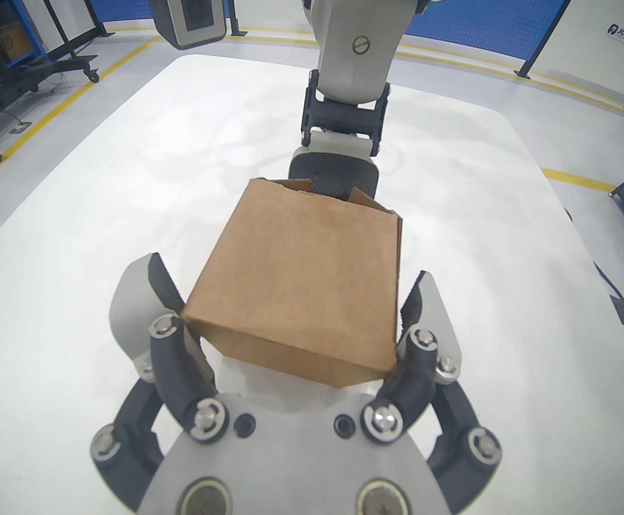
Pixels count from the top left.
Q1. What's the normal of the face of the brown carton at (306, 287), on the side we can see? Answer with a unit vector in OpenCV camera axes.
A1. [0.17, -0.53, -0.83]

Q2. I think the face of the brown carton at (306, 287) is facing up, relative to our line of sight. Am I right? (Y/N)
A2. Y

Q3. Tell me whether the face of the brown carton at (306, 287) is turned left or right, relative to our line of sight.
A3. right

